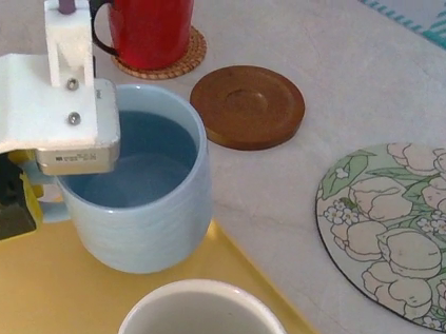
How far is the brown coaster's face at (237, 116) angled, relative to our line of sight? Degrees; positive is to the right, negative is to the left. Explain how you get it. Normal (right, down, forward): (0.11, -0.64, -0.76)
Result: 10
